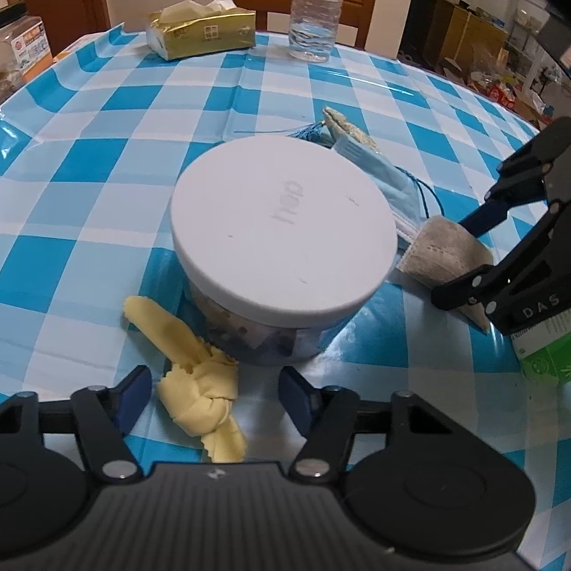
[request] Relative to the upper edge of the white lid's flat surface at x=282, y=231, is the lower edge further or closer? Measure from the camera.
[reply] Closer.
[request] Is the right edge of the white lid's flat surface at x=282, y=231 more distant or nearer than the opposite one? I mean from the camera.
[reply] More distant.
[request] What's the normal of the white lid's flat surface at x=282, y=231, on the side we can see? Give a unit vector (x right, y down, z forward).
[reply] (0.18, -0.48, -0.86)
